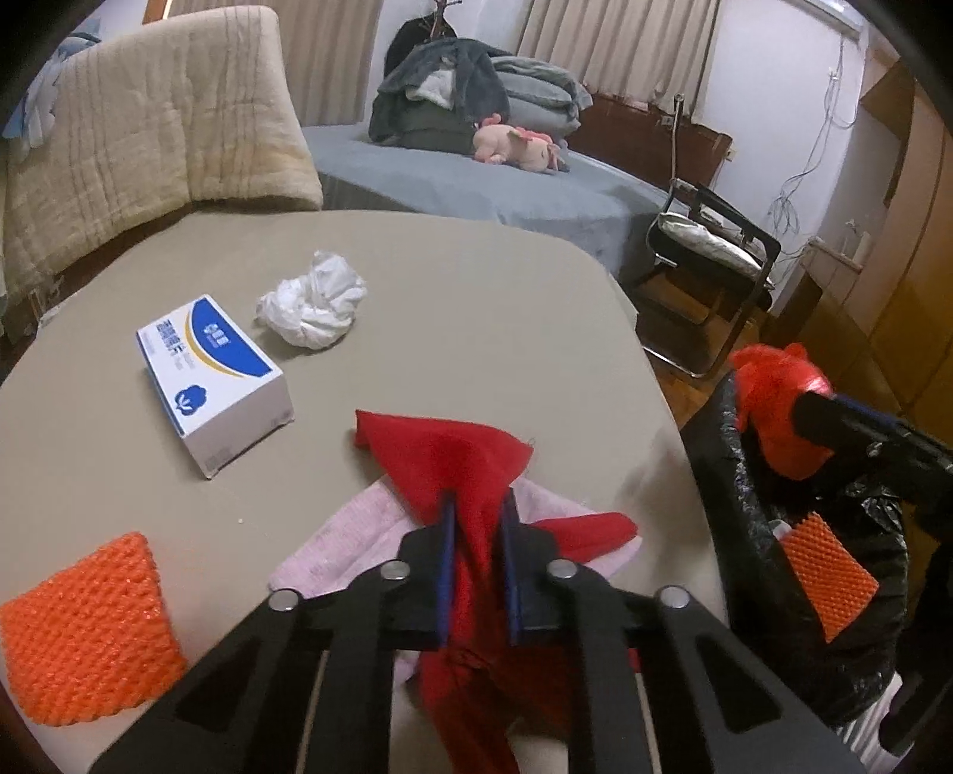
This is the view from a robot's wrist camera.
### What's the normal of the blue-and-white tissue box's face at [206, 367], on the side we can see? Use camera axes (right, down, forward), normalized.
[0.21, -0.71, -0.67]

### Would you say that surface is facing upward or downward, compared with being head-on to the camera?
Up.

